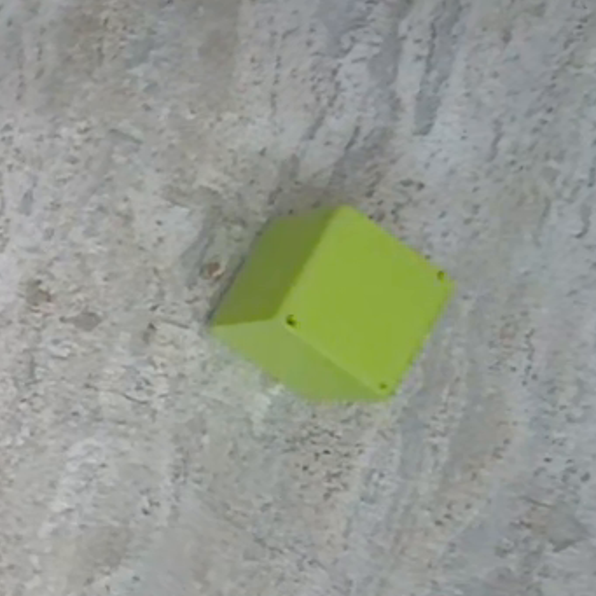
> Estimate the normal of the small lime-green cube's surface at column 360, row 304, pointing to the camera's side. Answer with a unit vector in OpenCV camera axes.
(0.50, -0.06, -0.87)
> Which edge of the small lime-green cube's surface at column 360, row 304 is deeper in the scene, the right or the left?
Right.
